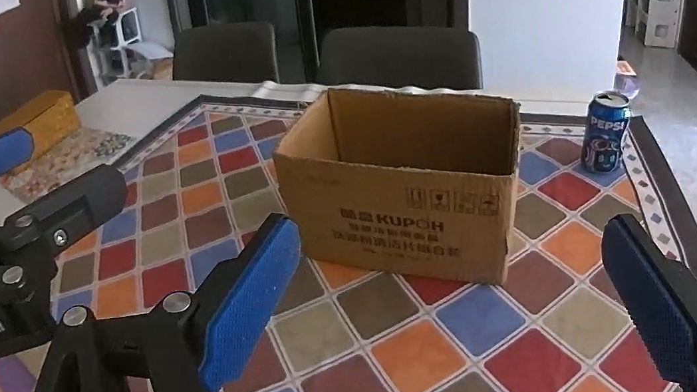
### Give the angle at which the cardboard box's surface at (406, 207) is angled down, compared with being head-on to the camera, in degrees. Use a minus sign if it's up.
44

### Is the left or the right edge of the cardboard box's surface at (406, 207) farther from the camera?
left

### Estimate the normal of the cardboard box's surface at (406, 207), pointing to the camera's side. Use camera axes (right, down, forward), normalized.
x=-0.36, y=0.64, z=-0.68

